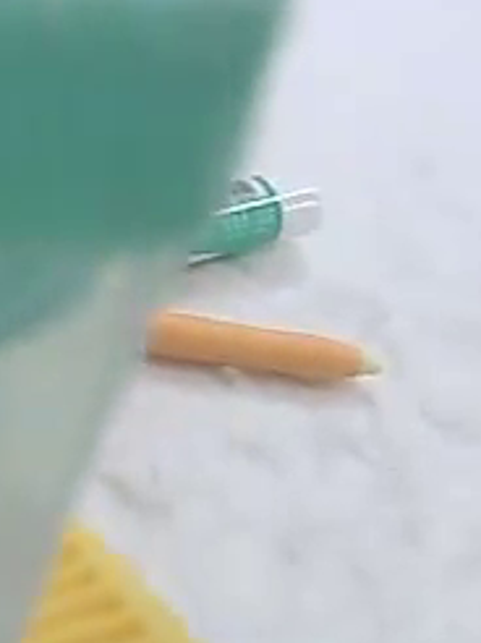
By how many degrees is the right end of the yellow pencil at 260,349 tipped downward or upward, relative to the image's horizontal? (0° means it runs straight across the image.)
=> 9° downward
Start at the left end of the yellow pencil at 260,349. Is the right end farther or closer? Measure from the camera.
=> farther
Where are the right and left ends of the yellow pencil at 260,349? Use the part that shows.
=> 378,367 and 150,332
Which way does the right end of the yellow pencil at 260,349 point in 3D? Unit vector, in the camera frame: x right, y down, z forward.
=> [0.97, 0.15, 0.19]
